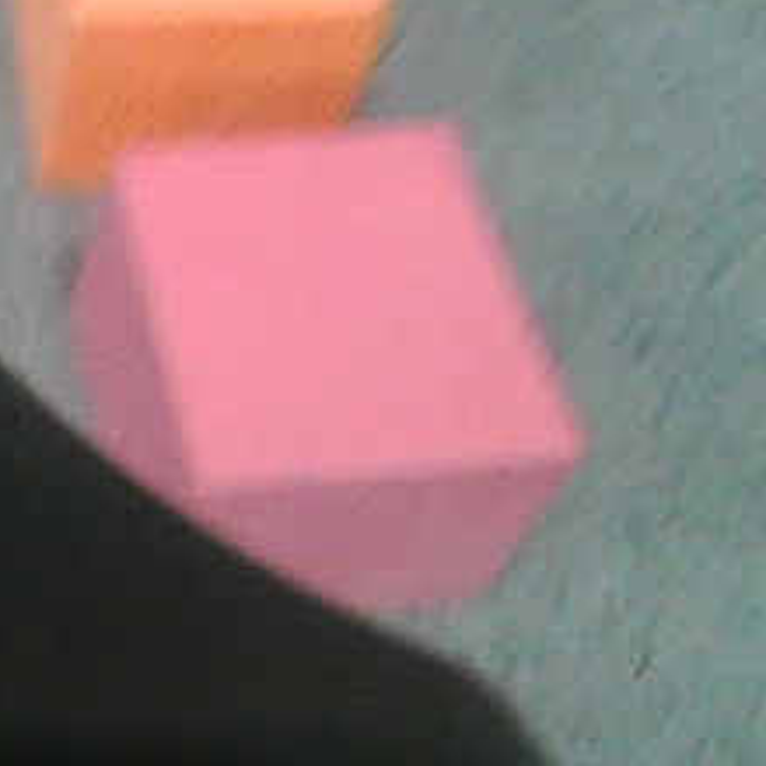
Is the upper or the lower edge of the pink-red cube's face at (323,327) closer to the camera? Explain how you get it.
Normal (right, down, forward): x=0.24, y=-0.45, z=-0.86
Result: the lower edge
